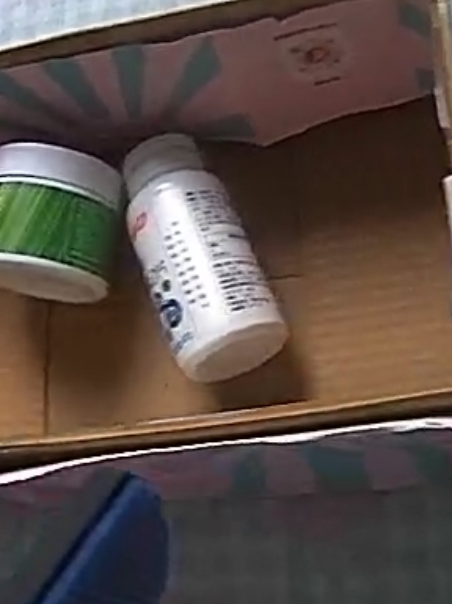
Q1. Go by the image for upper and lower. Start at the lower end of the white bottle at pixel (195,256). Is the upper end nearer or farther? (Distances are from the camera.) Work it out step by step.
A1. Ends: upper (150,138); lower (245,372)
Axis, lower to upper (right, down, forward): [-0.36, -0.83, 0.42]
Result: Farther

